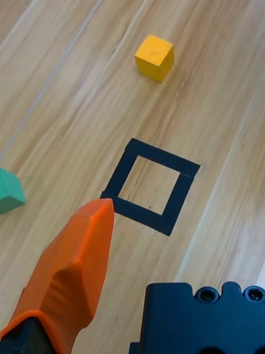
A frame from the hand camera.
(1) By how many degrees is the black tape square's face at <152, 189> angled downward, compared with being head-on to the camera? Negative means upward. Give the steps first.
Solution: Normal (right, down, forward): x=-0.18, y=-0.32, z=-0.93
Result: -17
